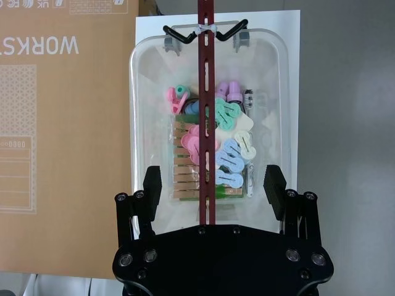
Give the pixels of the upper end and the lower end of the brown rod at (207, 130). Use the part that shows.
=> (206, 31) and (207, 224)
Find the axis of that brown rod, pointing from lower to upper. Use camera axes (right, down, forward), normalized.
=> x=-0.01, y=-1.00, z=-0.01
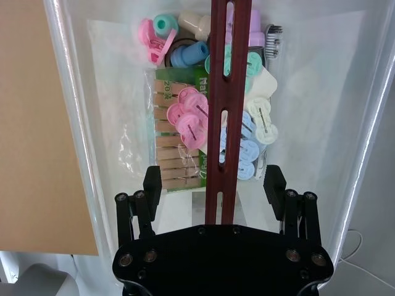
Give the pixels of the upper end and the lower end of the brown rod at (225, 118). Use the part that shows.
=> (232, 0) and (219, 225)
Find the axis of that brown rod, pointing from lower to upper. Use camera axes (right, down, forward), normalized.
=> x=0.02, y=-0.94, z=-0.35
